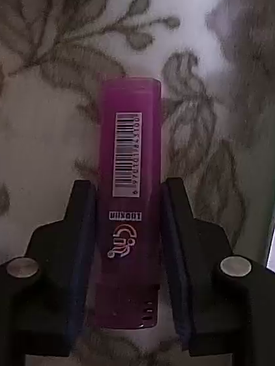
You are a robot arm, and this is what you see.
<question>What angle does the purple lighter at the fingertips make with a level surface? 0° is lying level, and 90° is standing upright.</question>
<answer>1 degree</answer>
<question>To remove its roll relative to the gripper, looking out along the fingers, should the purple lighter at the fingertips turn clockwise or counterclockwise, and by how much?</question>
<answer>Turn it 3 degrees counterclockwise</answer>
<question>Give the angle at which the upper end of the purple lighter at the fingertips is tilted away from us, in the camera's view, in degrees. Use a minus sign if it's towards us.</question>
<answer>0</answer>
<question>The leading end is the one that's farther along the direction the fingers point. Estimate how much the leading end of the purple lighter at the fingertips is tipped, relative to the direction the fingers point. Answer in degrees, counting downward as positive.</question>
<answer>-58</answer>
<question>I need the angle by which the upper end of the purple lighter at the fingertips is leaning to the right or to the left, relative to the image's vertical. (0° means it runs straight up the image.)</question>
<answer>3 degrees to the right</answer>
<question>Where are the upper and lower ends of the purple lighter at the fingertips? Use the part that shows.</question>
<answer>135,77 and 124,329</answer>
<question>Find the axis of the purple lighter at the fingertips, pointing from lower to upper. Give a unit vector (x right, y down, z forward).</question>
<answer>x=0.04, y=-1.00, z=0.06</answer>
